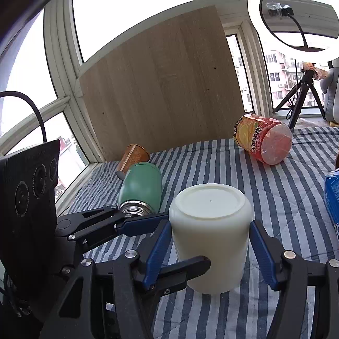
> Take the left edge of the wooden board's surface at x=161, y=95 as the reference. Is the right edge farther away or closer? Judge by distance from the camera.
closer
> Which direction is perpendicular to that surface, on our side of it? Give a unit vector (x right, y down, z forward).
x=-0.37, y=0.49, z=-0.79
